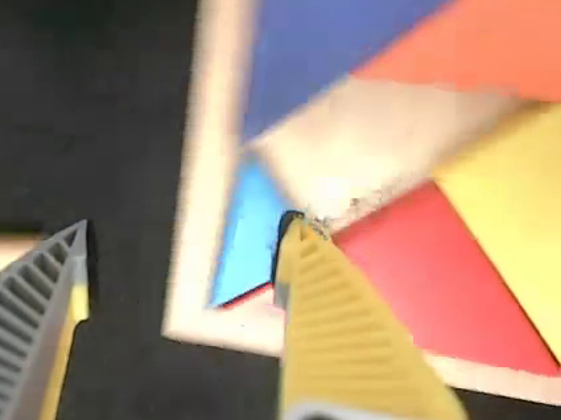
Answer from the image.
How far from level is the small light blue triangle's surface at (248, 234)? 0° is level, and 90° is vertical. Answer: 2°.
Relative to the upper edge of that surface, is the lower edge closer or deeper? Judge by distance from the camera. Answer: Deeper.
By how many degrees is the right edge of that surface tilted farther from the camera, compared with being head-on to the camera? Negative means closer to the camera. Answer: 3
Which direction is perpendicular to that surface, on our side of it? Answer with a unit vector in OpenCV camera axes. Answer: x=0.09, y=0.42, z=-0.90
